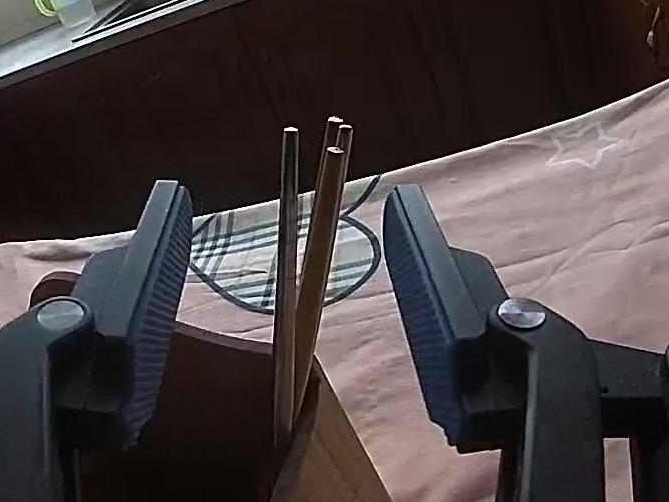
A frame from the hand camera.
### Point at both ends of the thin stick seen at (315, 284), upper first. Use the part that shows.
(334, 146) and (293, 420)

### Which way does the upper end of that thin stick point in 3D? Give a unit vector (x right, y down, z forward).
(0.13, -0.87, -0.47)

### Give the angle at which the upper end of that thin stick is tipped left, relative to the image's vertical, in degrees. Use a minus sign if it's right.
-8

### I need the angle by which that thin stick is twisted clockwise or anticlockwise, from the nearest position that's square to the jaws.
5 degrees clockwise

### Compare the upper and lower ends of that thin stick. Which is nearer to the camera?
the upper end

